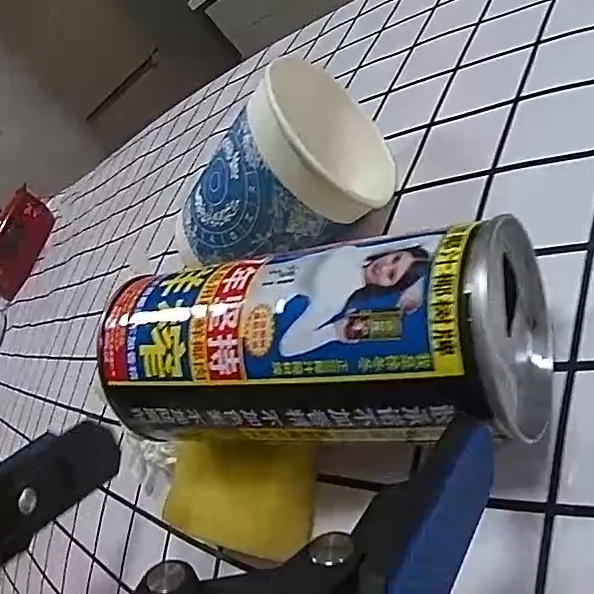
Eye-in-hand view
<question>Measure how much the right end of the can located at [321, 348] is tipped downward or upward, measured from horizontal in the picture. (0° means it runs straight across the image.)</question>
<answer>9 deg up</answer>
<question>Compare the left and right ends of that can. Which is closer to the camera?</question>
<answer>Right</answer>
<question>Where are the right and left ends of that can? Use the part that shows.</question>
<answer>[548, 311] and [100, 381]</answer>
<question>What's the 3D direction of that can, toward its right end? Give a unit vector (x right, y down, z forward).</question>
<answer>(0.81, -0.16, -0.56)</answer>
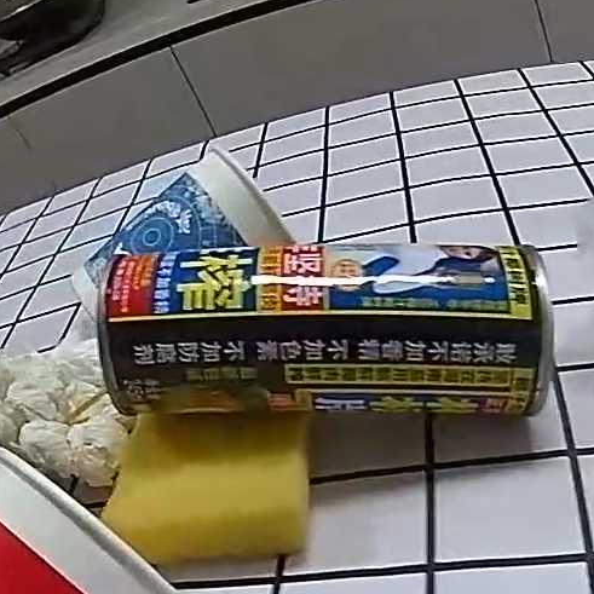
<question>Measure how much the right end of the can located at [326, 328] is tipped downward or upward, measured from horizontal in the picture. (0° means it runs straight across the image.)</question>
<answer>1 deg down</answer>
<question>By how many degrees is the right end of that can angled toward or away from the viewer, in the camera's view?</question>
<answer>2 deg toward</answer>
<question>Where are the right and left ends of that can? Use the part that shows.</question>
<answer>[552, 340] and [98, 331]</answer>
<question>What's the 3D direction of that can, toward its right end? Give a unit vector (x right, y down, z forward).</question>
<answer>(1.00, -0.01, -0.08)</answer>
